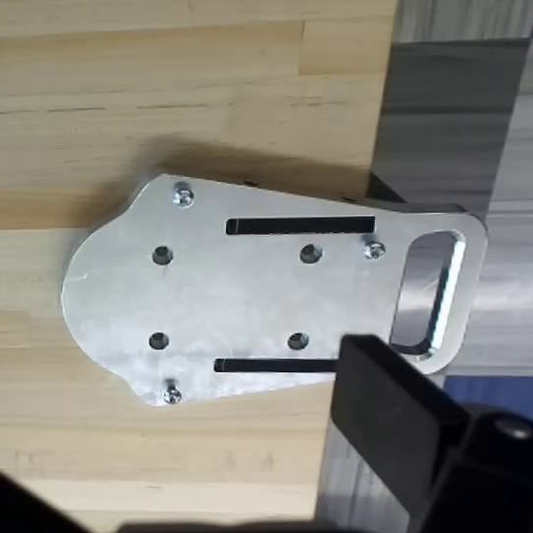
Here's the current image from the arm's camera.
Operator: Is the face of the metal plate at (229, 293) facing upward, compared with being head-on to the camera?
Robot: no
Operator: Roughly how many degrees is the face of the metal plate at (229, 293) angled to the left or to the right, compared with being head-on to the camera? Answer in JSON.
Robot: {"direction": "right", "degrees": 12}
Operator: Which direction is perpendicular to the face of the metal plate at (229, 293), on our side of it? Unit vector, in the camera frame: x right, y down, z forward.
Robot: (0.24, 0.39, -0.89)
